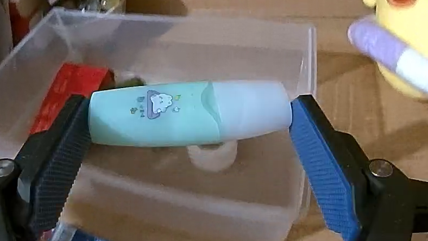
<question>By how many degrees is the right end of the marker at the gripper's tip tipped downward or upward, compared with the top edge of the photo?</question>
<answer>6° up</answer>
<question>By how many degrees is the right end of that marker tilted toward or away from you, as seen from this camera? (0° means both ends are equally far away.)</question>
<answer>4° away</answer>
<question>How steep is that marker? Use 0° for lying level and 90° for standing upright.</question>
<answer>7°</answer>
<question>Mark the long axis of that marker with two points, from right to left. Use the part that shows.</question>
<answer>(291, 102) and (88, 123)</answer>
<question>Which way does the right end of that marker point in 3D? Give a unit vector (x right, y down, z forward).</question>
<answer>x=0.99, y=-0.12, z=0.13</answer>
